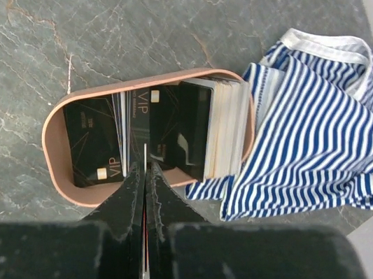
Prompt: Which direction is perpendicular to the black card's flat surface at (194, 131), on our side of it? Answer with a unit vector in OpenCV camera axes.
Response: (-0.79, 0.13, -0.60)

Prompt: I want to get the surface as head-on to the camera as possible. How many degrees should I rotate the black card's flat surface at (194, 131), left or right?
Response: Turn it 51° right.

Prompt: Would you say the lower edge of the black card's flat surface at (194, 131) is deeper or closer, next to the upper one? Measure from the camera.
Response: Deeper.

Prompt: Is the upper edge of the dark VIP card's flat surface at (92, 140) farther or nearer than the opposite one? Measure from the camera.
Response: Nearer.

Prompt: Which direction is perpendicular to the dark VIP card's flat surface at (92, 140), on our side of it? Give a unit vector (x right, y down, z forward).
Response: (0.34, 0.29, -0.90)

